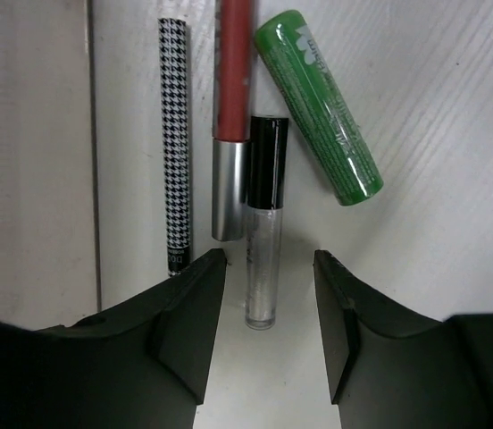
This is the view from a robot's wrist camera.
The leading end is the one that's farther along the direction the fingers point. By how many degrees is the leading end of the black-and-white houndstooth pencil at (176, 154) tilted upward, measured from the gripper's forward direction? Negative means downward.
57

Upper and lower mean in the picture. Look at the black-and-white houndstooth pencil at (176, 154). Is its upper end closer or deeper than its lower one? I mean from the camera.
closer

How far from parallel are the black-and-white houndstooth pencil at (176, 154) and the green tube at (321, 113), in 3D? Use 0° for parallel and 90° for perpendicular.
34 degrees

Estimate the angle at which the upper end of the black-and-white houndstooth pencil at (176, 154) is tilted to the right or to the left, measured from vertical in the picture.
to the left by 2 degrees

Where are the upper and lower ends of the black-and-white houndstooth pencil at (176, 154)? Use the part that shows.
(171, 19) and (180, 275)

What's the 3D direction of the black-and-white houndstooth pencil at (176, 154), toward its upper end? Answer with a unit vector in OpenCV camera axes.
(0.03, -0.95, -0.31)

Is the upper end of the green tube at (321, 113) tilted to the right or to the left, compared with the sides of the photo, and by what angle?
to the left by 27 degrees

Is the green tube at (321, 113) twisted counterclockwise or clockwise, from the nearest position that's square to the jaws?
counterclockwise

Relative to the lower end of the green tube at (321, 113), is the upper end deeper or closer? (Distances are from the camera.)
closer

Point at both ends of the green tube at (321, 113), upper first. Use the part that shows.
(272, 19) and (366, 199)

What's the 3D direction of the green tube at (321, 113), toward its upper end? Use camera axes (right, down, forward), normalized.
(-0.53, -0.80, -0.26)

